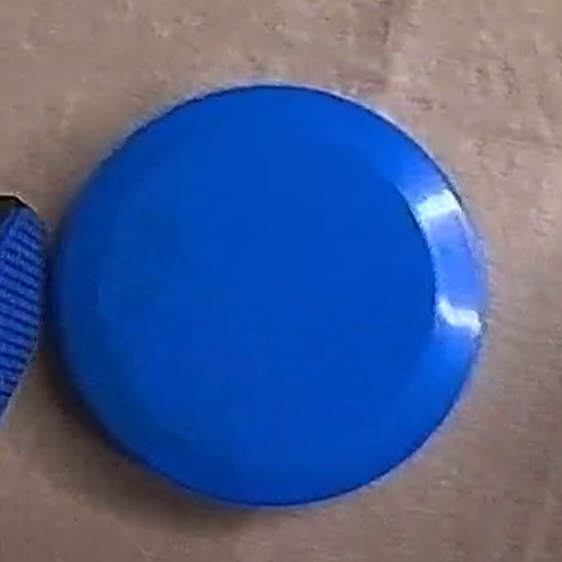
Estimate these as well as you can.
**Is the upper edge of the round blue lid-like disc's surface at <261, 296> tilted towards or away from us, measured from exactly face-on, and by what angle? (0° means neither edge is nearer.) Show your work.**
Normal (right, down, forward): (-0.10, 0.00, -1.00)
Result: towards by 1 deg

